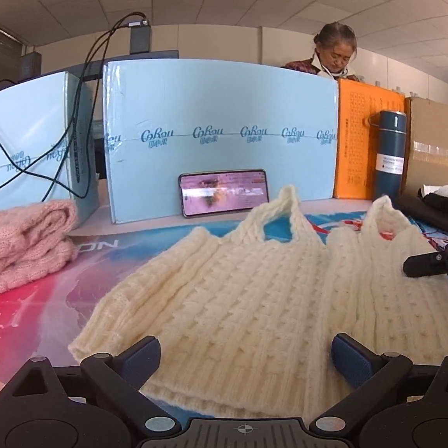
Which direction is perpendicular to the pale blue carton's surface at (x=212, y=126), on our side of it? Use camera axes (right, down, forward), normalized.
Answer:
x=0.38, y=0.25, z=-0.89
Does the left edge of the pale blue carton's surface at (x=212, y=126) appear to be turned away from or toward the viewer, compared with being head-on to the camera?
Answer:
toward the viewer
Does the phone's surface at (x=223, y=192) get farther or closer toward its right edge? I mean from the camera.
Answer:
farther
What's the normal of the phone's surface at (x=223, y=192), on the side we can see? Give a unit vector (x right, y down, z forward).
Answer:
x=0.33, y=-0.04, z=-0.94
